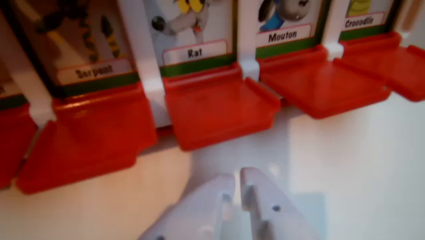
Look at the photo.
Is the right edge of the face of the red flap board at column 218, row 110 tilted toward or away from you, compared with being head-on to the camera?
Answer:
toward
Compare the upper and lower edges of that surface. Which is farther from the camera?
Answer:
upper
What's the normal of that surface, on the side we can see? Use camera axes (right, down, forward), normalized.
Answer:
(-0.10, -0.87, -0.47)
